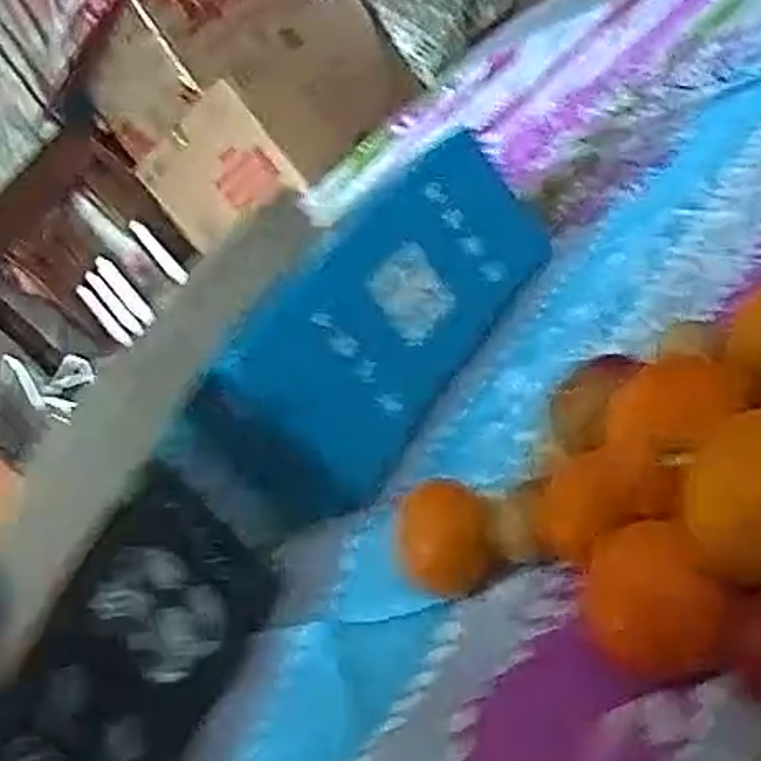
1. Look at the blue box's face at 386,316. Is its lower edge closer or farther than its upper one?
Closer
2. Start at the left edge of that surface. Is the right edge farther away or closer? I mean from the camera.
Farther away
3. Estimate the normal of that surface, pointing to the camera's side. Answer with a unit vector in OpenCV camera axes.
(0.54, -0.26, -0.80)
